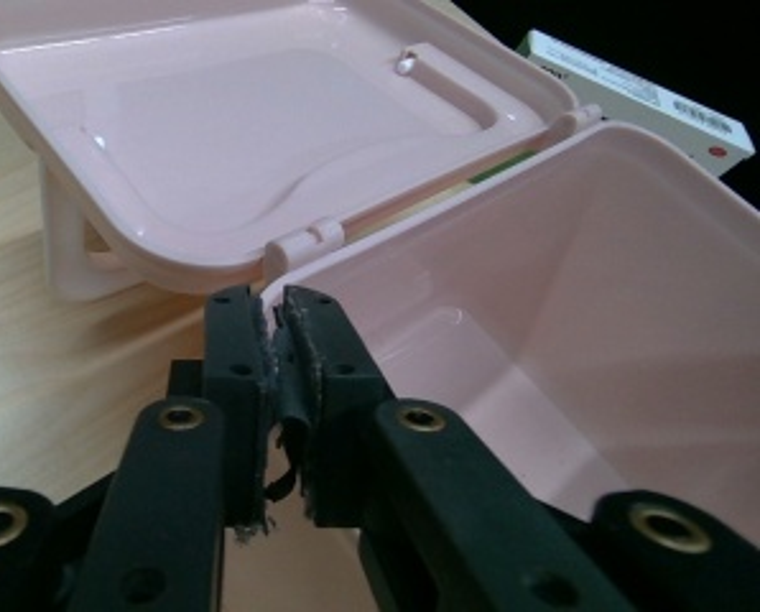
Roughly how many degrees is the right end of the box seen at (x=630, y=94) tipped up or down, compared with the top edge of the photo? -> down by 27 degrees
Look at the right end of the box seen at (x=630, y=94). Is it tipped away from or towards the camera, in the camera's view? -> away from the camera
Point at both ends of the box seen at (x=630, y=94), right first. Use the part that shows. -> (x=752, y=155) and (x=524, y=41)
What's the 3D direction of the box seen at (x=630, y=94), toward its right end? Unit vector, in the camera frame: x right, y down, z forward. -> (0.85, 0.45, 0.25)
